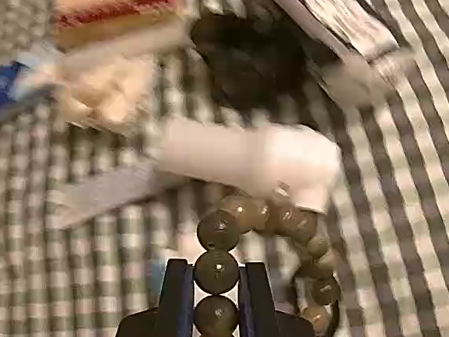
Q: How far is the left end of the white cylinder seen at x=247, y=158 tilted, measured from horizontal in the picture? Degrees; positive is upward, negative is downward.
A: 9
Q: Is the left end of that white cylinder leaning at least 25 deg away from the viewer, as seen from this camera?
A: No
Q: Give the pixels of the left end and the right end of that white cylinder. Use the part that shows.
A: x=155, y=143 and x=338, y=173
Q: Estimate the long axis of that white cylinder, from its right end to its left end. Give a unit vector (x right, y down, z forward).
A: [-0.95, -0.16, 0.27]
